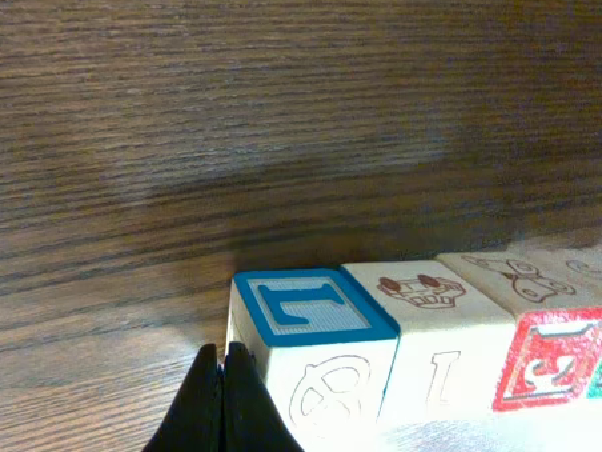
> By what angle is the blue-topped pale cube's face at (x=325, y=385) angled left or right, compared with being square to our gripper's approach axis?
Right by 13°
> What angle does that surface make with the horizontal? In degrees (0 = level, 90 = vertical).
9°
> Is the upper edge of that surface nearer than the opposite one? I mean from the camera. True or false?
True
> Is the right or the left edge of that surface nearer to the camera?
Left
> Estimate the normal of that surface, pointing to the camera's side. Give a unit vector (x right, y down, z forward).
x=0.37, y=0.36, z=-0.86
